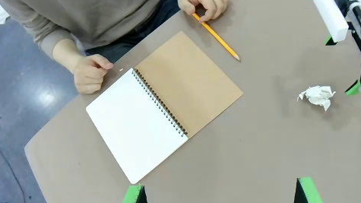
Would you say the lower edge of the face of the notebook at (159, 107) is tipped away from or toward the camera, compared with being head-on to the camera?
Toward the camera

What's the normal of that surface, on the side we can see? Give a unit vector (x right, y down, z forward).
[-0.24, -0.34, -0.91]

